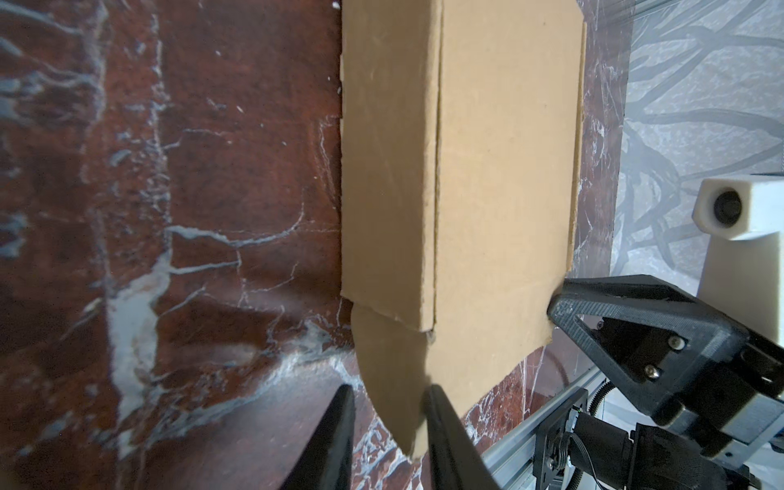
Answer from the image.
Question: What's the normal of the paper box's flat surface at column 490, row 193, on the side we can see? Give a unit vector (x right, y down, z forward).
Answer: (0.68, 0.11, -0.72)

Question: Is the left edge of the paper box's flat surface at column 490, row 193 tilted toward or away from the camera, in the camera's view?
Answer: Toward the camera

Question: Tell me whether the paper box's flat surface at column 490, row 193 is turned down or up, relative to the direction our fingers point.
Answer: Up

